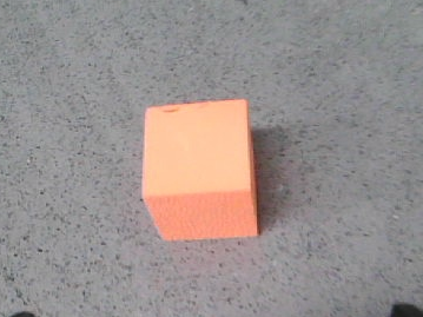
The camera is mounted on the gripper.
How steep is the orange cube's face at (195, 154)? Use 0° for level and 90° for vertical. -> 0 deg.
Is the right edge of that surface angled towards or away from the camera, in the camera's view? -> Towards.
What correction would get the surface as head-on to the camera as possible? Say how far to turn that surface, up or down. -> Turn it 33 deg down.
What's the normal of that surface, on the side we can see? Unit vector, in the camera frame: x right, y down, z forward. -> x=-0.12, y=-0.54, z=-0.83
